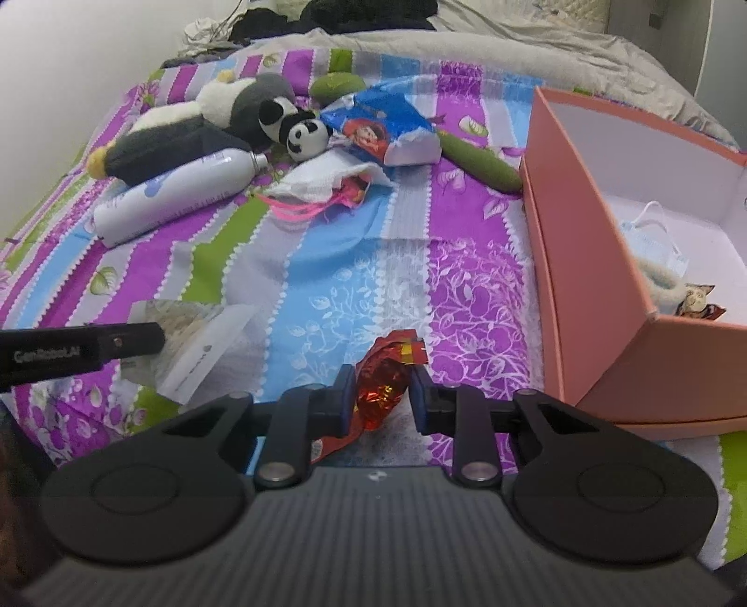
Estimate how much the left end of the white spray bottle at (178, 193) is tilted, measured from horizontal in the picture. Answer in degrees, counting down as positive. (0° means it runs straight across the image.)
24
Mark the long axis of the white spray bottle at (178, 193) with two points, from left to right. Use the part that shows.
(94, 236) and (267, 158)
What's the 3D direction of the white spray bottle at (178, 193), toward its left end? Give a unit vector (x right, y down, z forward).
(-0.86, 0.42, -0.30)
